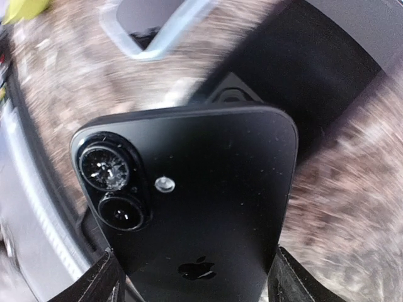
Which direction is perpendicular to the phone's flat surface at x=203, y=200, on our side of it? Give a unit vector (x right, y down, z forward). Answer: (0.04, 0.40, -0.91)
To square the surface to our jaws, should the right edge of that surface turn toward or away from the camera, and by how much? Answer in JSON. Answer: {"turn": "toward", "degrees": 1}
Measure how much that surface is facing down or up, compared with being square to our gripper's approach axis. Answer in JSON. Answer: {"direction": "up", "degrees": 2}
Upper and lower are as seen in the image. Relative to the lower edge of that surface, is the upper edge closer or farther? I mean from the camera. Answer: Closer.
